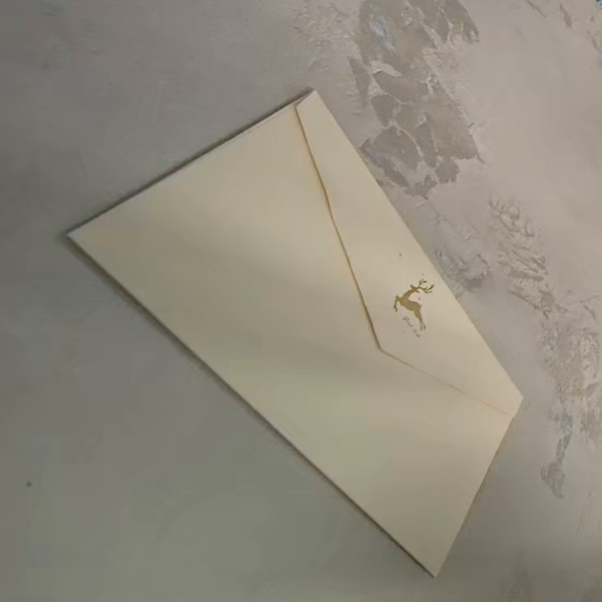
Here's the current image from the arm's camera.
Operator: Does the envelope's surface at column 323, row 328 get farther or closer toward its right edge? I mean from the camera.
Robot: farther
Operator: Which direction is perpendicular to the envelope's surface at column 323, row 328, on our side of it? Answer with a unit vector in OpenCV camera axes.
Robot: (0.62, -0.09, -0.78)
